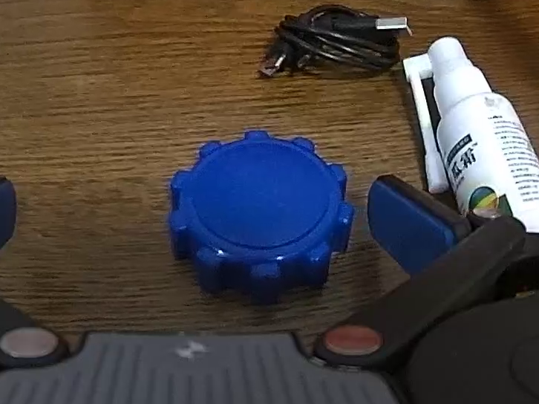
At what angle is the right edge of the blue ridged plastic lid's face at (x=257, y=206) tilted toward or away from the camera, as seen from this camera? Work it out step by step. Normal (right, down, forward): (0.00, -0.57, -0.82)
Result: toward by 1 degree
